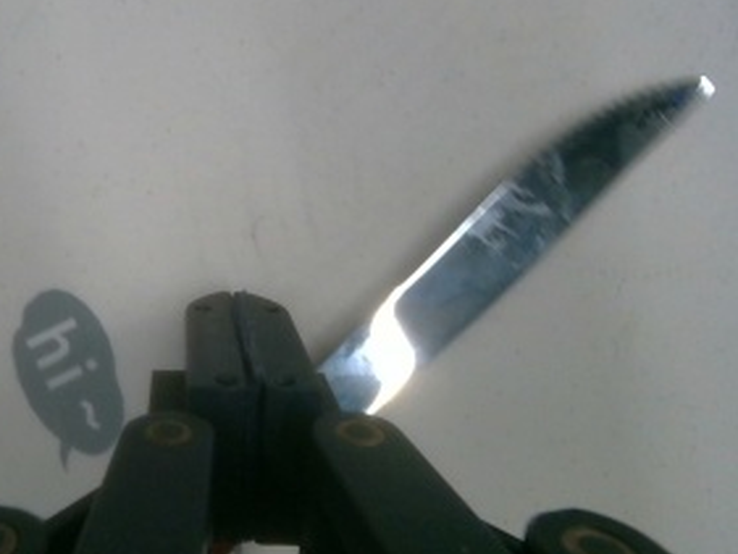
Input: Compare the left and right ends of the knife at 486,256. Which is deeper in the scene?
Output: Right
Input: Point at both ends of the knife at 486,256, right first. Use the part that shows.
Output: 684,65 and 338,401
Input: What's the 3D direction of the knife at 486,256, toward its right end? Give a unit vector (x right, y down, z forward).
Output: [0.68, -0.69, 0.25]
